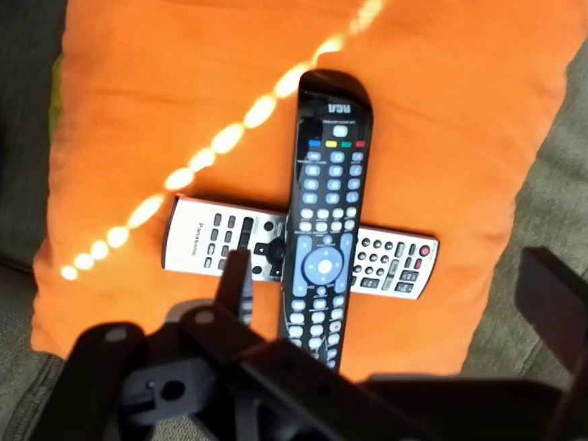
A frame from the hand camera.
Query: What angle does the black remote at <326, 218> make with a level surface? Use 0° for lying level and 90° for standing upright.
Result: 7°
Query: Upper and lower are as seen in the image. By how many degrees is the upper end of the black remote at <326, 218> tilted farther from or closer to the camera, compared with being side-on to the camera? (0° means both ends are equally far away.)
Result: Closer to the camera by 14°
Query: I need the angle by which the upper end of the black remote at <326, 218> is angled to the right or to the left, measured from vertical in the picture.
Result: To the right by 6°
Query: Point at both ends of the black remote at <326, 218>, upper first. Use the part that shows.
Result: <343, 72> and <309, 367>
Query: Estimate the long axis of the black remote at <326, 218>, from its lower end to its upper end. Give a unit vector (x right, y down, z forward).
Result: (0.10, -0.97, -0.23)
